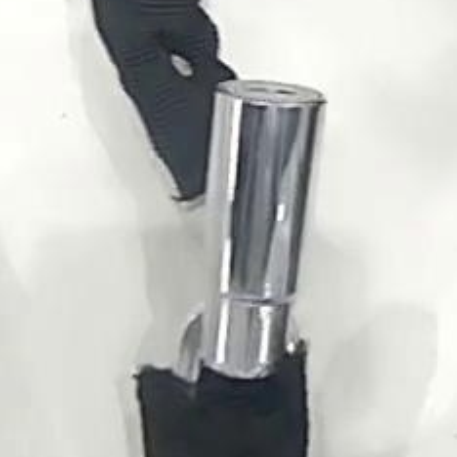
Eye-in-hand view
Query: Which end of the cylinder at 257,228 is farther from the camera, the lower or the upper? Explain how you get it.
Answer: Ends: upper 271,82; lower 243,377
Axis, lower to upper (right, down, forward): [0.08, -0.96, -0.27]
Result: the lower end
